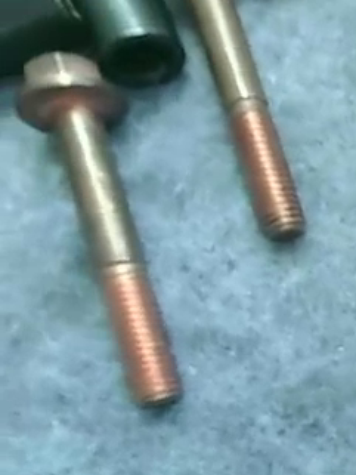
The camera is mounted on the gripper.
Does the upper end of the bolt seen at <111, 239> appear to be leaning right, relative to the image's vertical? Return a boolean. false
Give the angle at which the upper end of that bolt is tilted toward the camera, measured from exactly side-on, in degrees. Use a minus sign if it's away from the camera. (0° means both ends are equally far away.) -21
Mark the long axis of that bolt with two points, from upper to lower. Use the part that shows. <58, 52> and <161, 405>
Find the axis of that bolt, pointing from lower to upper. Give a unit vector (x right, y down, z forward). [-0.23, -0.92, 0.33]
